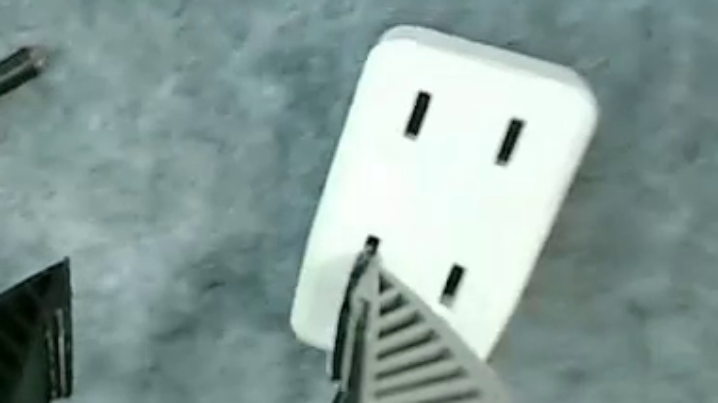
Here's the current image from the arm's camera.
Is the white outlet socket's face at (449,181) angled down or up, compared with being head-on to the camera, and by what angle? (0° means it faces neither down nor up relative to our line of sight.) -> 19° down
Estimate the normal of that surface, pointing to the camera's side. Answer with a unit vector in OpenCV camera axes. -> x=-0.08, y=0.34, z=-0.94
